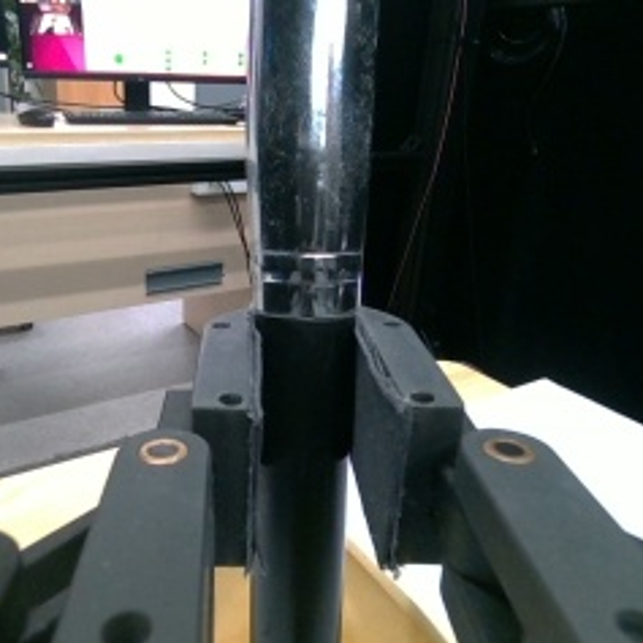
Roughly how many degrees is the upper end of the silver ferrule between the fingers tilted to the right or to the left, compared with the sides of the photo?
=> to the right by 3 degrees
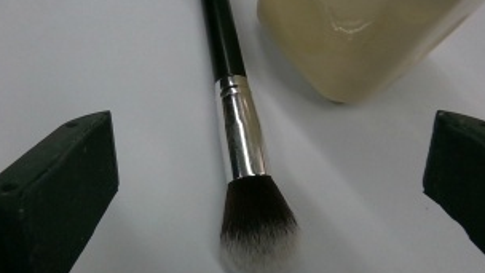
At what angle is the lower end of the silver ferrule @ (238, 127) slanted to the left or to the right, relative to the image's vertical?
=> to the right by 11 degrees
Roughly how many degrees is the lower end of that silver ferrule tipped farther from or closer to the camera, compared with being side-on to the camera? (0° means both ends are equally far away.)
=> closer to the camera by 25 degrees
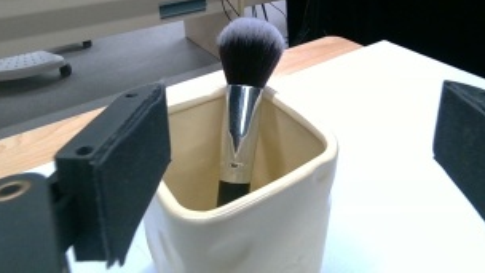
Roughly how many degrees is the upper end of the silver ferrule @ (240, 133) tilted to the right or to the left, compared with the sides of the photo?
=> to the right by 7 degrees
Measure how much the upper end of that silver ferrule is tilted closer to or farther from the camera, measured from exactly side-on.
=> closer to the camera by 9 degrees
